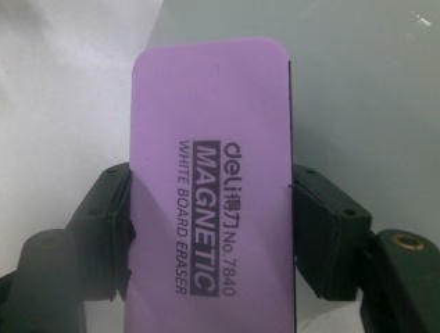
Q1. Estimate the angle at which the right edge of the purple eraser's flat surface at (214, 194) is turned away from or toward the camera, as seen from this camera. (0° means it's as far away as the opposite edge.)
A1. 4° toward

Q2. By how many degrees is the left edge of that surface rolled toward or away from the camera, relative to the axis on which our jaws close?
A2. 11° away

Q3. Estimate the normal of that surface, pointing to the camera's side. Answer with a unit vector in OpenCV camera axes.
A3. x=-0.05, y=-0.15, z=-0.99

